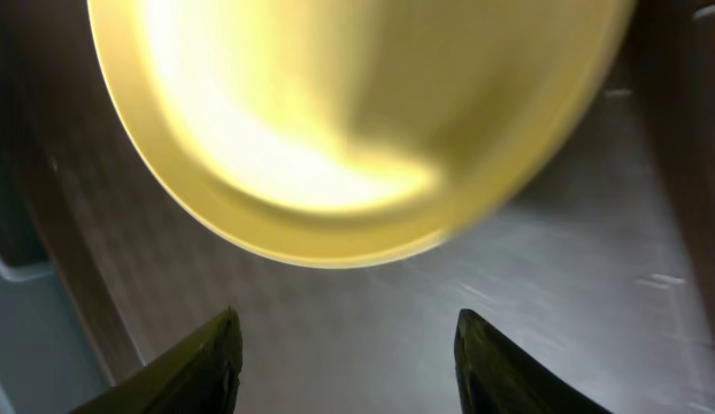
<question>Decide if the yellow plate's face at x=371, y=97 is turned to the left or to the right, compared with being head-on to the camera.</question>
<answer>left</answer>
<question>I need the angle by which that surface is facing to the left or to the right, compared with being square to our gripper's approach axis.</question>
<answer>22° left</answer>
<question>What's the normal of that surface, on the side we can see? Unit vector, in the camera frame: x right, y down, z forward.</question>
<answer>(-0.35, 0.23, -0.91)</answer>
